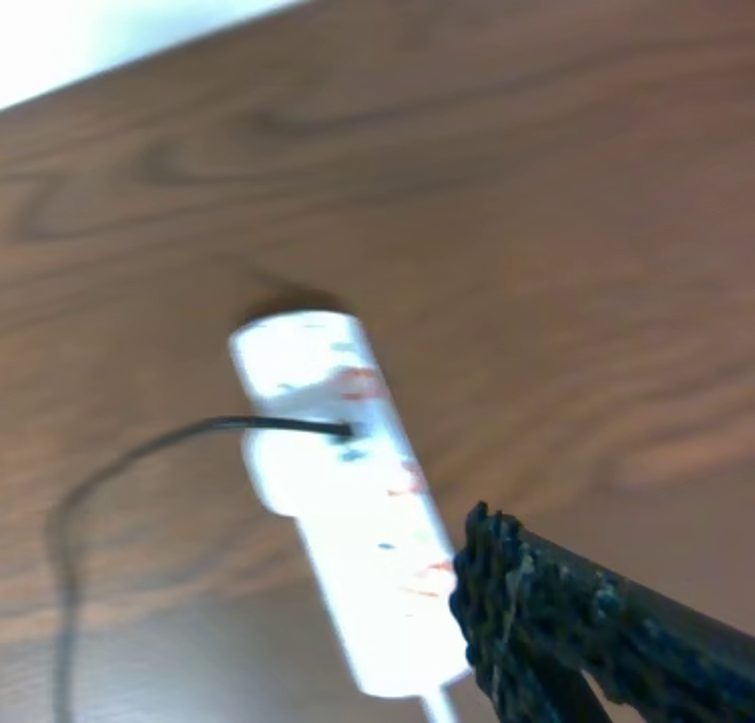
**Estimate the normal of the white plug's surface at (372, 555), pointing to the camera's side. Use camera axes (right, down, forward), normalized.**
[0.24, -0.16, -0.96]

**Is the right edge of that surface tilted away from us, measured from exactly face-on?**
Yes.

